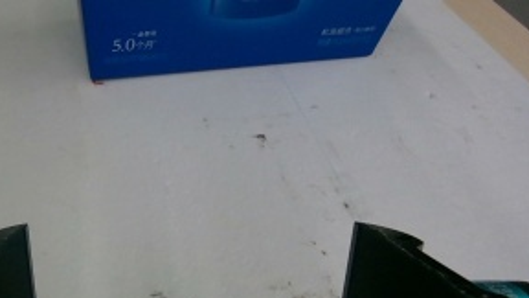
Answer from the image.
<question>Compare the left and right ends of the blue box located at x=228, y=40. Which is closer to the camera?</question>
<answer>The left end</answer>
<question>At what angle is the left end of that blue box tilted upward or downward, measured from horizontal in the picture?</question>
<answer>3° downward</answer>
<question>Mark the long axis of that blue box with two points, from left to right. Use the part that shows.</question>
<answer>x=84, y=47 and x=393, y=33</answer>
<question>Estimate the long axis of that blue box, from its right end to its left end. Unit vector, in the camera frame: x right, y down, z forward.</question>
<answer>x=-0.90, y=0.06, z=-0.42</answer>
